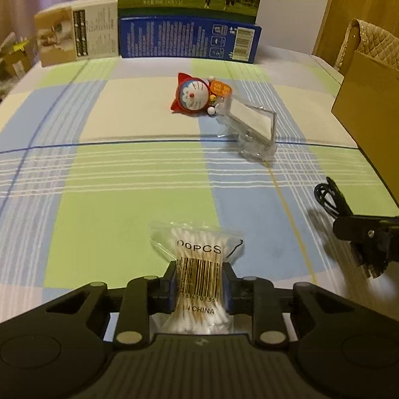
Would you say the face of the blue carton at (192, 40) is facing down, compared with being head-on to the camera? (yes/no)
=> yes
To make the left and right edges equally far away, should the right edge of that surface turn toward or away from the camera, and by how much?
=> turn it toward the camera by 4°
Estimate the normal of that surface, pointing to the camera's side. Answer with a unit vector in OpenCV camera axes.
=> [0.09, 0.78, -0.62]
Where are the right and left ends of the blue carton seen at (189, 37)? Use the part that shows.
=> (259, 46) and (118, 37)
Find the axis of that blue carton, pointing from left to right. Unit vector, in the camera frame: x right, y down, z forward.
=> [0.99, 0.00, 0.15]
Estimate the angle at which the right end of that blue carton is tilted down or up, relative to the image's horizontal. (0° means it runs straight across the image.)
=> down by 4°
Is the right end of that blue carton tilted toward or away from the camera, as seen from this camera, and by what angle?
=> away by 5°
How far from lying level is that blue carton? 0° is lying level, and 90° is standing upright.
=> 1°
